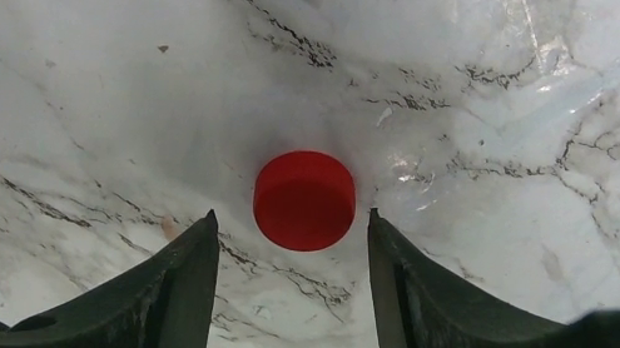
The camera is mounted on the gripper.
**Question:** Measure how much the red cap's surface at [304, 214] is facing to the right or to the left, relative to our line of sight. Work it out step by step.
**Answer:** Normal (right, down, forward): [-0.03, 0.51, -0.86]
Result: 3 deg left

